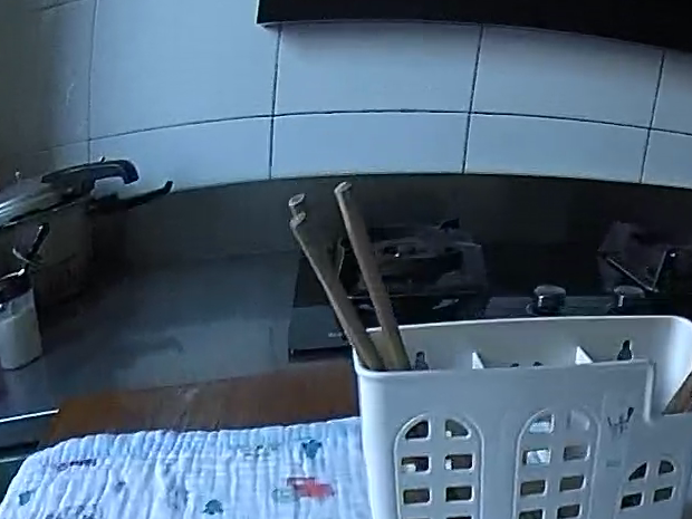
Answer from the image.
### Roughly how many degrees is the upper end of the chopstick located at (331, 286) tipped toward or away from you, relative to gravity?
21° toward.

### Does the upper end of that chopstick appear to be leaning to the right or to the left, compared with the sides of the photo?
Left.

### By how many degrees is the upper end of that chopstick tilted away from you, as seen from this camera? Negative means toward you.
-34

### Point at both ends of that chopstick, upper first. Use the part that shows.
(287, 200) and (377, 372)

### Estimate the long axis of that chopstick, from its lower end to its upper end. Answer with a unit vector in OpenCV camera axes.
x=-0.39, y=-0.75, z=-0.53

